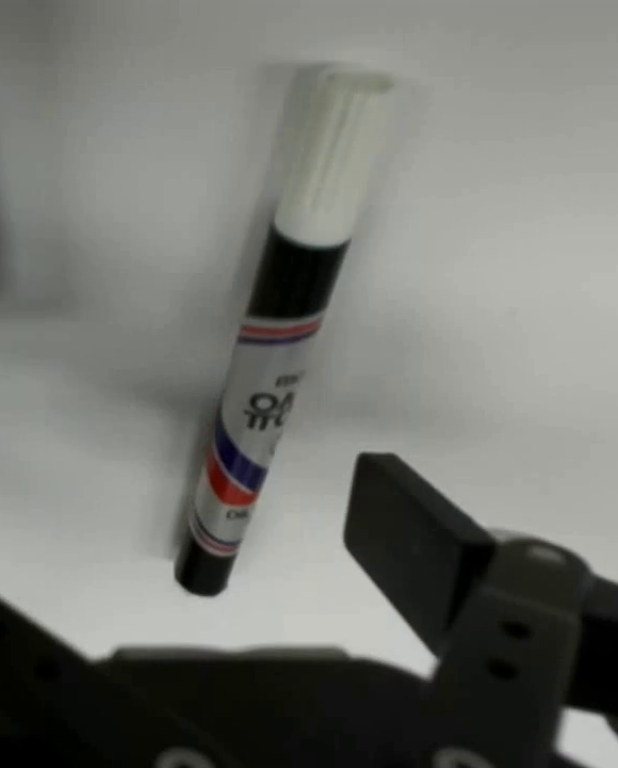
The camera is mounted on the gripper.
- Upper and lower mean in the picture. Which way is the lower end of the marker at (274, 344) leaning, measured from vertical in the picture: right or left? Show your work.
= Ends: lower (193, 593); upper (363, 69)
Result: left
